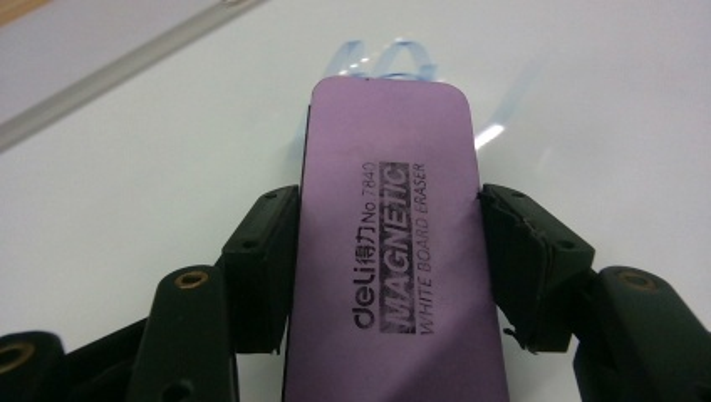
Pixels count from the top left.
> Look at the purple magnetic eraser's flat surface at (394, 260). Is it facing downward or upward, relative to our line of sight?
up
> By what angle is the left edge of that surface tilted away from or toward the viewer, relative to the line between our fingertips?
3 degrees toward
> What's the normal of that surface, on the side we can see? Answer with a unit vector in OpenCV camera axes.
[0.05, -0.42, -0.91]
